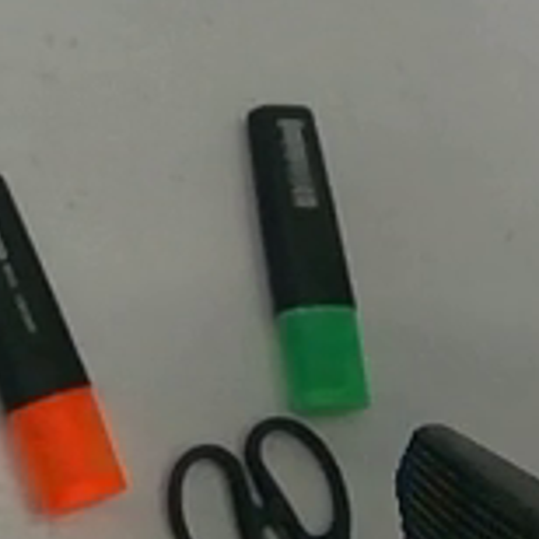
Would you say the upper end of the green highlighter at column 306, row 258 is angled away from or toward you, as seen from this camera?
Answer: Away from me.
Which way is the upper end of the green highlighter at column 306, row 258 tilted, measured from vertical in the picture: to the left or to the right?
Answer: To the left.
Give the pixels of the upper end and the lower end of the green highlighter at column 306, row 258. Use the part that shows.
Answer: column 277, row 103 and column 334, row 414
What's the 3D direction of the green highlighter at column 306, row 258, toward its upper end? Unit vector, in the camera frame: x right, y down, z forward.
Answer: (-0.16, -0.93, 0.33)
